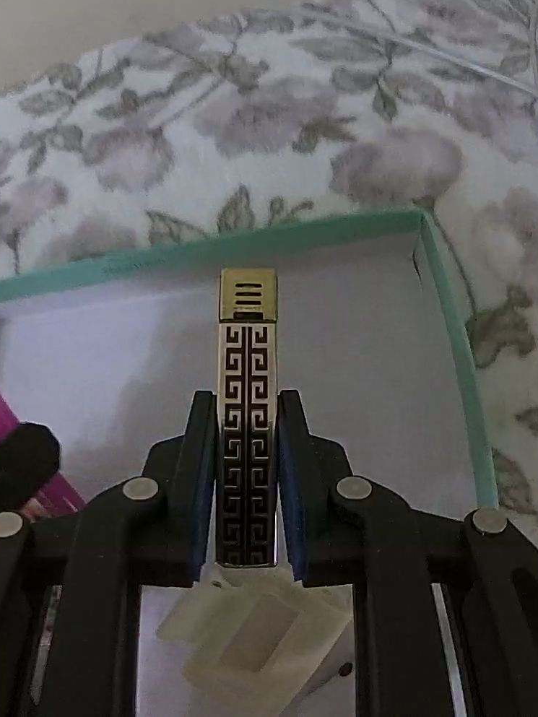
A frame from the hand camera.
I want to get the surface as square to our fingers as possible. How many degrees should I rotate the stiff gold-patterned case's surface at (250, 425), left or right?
Turn it right by 2°
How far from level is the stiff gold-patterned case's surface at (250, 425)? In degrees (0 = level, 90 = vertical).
12°
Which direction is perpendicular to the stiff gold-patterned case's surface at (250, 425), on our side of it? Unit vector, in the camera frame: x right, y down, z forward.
x=0.04, y=-0.20, z=-0.98
